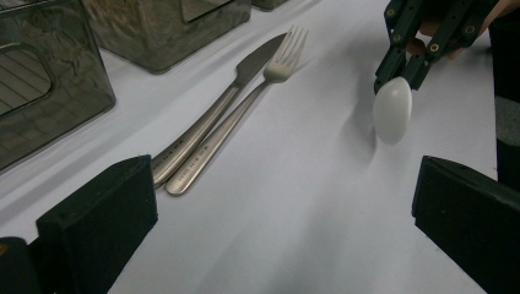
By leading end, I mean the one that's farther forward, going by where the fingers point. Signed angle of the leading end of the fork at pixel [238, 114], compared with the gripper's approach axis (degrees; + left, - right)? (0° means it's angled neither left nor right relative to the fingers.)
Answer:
-30
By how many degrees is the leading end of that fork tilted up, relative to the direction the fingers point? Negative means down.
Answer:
29
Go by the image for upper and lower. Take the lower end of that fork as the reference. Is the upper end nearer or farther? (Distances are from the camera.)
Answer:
farther
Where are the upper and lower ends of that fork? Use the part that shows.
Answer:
[309, 33] and [169, 193]
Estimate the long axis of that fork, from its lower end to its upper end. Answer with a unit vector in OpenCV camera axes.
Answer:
[0.45, -0.65, 0.61]
